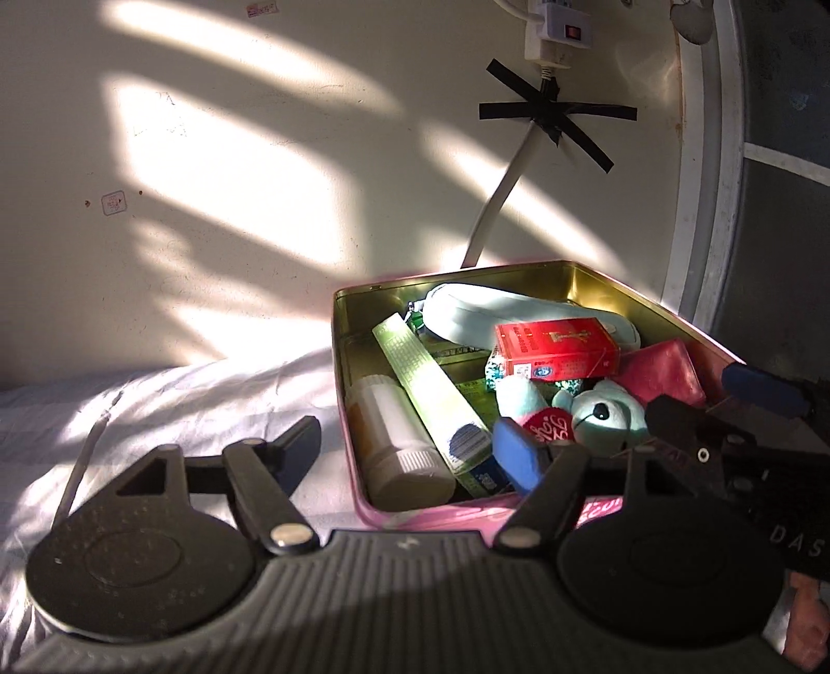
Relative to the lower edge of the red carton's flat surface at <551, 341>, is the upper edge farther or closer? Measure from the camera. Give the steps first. Normal (right, down, forward): x=-0.12, y=-0.86, z=-0.50
Result: farther
